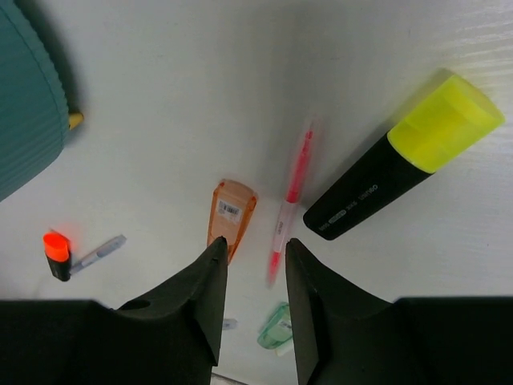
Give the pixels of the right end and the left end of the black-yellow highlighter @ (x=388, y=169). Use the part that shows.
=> (x=481, y=92) and (x=312, y=232)
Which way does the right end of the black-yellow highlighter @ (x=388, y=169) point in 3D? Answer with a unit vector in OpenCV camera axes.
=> (0.42, -0.54, -0.73)
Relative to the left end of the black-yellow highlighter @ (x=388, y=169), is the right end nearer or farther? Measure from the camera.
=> Nearer
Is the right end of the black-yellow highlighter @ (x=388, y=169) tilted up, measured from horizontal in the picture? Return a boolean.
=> True
